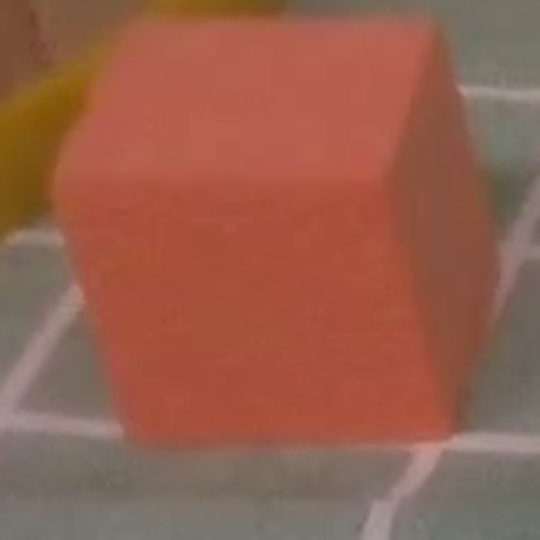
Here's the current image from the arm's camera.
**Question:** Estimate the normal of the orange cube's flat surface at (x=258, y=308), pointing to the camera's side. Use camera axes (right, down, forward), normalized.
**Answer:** x=-0.22, y=0.54, z=-0.82

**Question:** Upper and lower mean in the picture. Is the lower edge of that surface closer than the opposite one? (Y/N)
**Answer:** N

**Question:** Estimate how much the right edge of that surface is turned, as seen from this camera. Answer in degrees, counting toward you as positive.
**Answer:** 15

